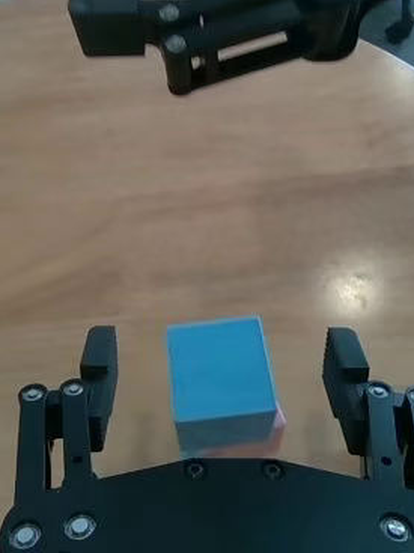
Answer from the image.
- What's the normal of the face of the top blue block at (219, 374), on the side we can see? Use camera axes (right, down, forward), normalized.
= [-0.06, -0.51, -0.86]
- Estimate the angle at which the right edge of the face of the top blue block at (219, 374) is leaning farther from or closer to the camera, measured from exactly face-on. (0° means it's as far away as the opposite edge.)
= 2 deg closer
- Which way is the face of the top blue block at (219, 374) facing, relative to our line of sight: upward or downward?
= Up
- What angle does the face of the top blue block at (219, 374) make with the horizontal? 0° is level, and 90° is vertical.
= 2 deg
